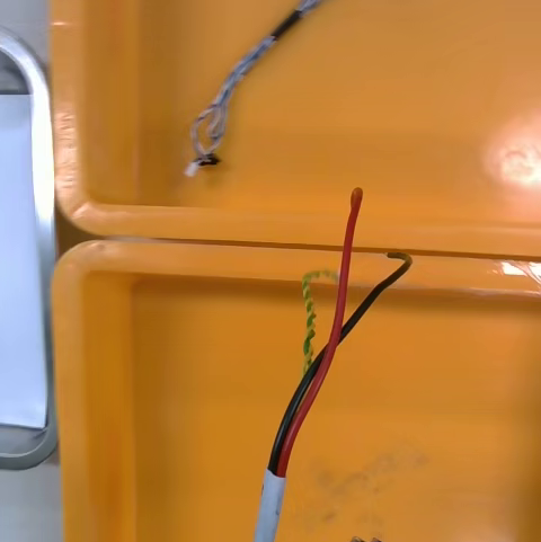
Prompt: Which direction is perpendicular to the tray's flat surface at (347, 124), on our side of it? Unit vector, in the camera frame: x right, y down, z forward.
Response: x=-0.04, y=0.00, z=-1.00

